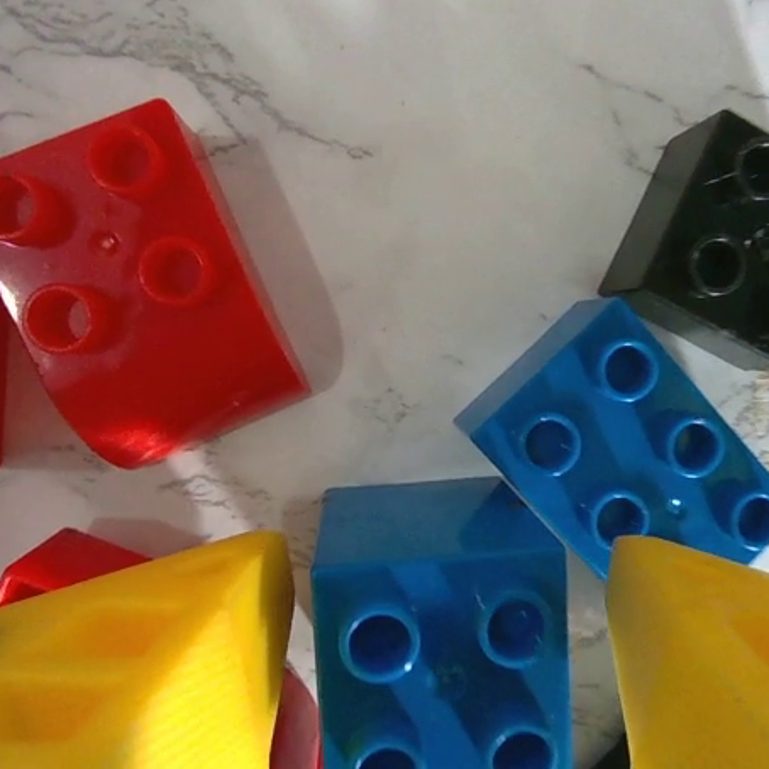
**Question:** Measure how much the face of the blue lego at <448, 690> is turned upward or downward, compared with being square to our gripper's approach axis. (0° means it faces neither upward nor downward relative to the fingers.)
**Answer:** Up by 26 degrees.

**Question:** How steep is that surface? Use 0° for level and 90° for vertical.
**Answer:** 2 degrees.

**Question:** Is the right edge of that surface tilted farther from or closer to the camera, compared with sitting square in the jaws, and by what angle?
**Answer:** Farther by 7 degrees.

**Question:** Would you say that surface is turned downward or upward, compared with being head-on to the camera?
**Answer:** Down.

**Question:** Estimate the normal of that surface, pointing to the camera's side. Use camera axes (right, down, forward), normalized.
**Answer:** x=0.01, y=0.09, z=-1.00

